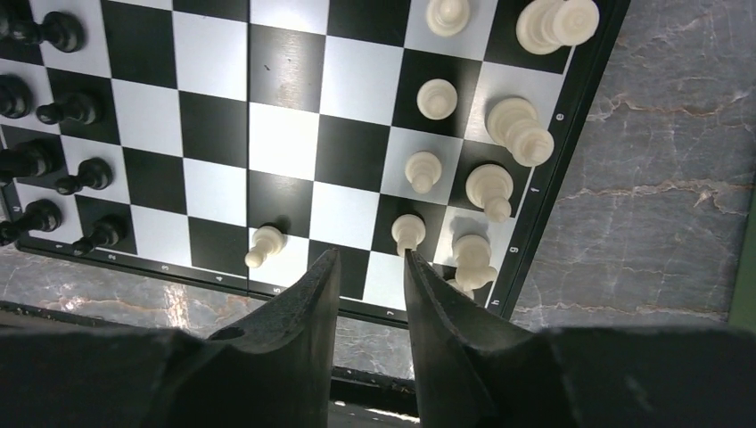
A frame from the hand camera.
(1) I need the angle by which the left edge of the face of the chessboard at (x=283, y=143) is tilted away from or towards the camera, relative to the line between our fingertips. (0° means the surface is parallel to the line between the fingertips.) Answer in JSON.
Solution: {"direction": "away", "degrees": 7}
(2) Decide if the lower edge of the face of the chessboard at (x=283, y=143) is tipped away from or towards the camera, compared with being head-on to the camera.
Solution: Away.
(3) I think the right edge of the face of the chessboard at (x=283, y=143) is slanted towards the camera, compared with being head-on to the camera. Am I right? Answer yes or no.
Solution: Yes.
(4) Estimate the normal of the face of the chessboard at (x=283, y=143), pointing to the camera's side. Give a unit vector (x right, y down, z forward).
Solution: [-0.12, 0.42, -0.90]
